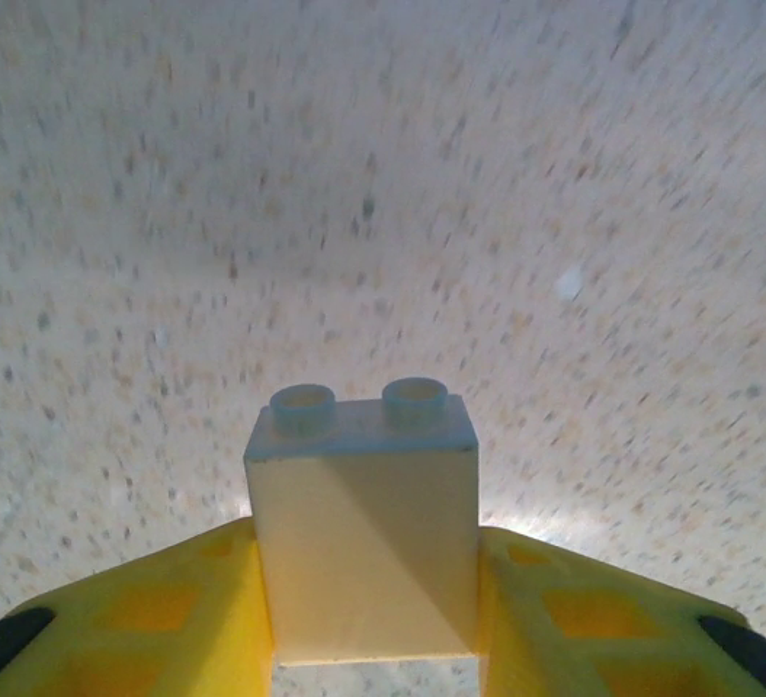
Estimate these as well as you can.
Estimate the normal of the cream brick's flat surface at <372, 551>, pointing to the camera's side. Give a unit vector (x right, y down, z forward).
[0.02, 0.28, -0.96]
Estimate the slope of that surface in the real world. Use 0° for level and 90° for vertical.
7 degrees.
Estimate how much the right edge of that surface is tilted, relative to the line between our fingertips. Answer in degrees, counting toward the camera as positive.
-1
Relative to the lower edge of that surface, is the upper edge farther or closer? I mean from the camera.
Closer.
